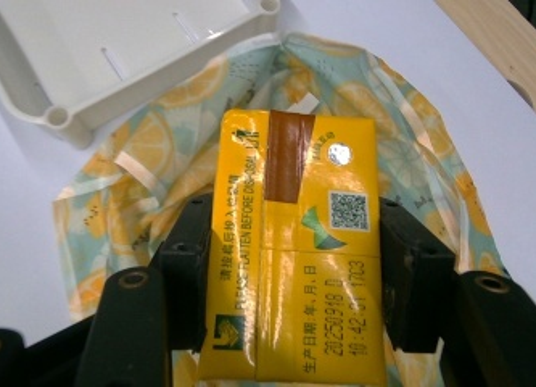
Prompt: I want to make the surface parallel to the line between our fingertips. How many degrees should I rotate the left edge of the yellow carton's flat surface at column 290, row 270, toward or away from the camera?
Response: 0 degrees

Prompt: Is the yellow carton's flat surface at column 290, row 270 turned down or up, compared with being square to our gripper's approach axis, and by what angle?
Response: up by 36 degrees

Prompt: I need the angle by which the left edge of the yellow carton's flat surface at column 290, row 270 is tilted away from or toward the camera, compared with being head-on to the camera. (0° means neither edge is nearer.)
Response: toward by 6 degrees

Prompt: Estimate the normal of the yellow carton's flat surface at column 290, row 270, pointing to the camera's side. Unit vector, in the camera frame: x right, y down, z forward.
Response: x=0.05, y=-0.32, z=-0.95

